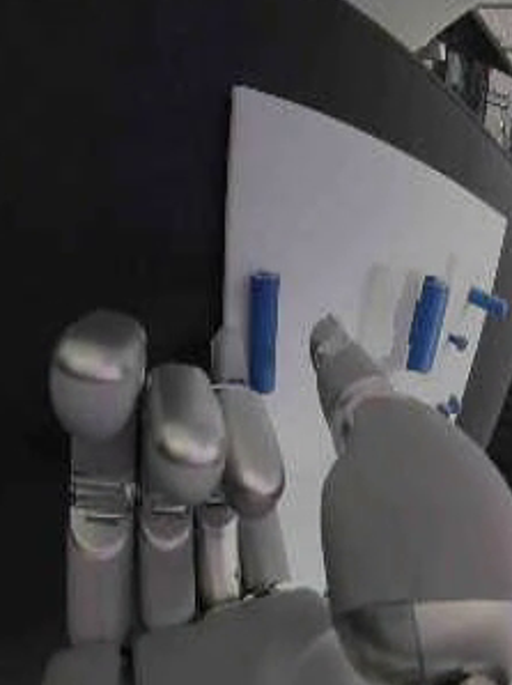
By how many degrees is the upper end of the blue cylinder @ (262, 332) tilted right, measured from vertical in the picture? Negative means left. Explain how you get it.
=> Ends: upper (263, 272); lower (262, 391)
Result: 1
